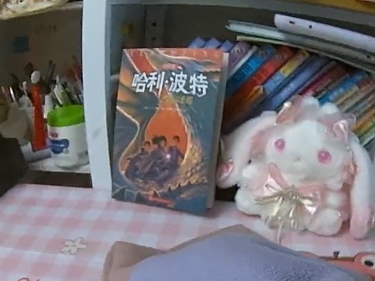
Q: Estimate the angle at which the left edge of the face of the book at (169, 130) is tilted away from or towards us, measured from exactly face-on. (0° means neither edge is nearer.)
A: 29° away from us
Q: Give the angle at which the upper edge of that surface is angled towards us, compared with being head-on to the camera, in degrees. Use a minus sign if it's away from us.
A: 2
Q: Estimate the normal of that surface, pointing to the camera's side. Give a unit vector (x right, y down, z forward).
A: [-0.44, 0.06, -0.90]
